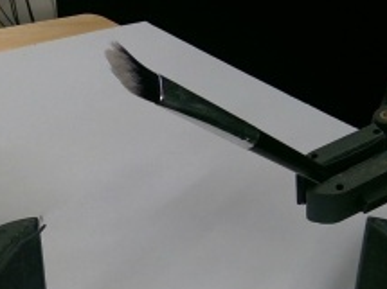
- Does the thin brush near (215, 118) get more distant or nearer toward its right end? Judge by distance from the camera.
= More distant
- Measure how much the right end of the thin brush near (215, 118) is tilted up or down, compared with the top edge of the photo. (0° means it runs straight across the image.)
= Down by 28°
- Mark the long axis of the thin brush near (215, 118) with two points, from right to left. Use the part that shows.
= (327, 177) and (103, 59)
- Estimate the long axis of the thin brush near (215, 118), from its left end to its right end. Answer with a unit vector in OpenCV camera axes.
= [0.69, 0.30, 0.66]
